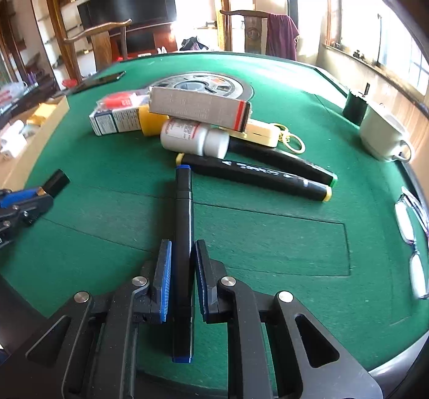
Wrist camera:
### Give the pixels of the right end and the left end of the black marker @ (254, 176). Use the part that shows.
(331, 196) and (175, 160)

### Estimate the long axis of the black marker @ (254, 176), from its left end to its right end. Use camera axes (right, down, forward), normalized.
(0.97, 0.22, -0.11)

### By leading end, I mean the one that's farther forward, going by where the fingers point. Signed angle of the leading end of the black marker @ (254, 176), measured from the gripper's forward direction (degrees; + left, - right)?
71

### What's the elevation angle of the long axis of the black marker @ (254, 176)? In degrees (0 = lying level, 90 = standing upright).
1 degree

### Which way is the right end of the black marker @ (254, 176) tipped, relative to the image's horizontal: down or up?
down

